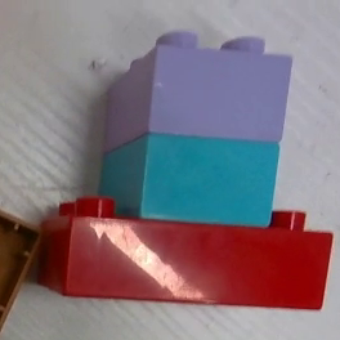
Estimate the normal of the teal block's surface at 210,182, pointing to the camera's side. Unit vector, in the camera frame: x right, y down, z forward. x=0.41, y=-0.09, z=-0.91
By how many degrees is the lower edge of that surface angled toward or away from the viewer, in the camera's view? Toward the viewer by 4 deg
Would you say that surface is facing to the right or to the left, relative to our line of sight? To the right
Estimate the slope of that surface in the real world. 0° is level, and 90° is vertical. 1 deg
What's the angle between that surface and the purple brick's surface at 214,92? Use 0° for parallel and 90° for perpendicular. 2 deg
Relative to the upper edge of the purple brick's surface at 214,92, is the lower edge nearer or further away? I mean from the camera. Nearer
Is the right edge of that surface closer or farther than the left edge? Farther
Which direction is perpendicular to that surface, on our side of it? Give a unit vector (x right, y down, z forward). x=0.40, y=-0.12, z=-0.91
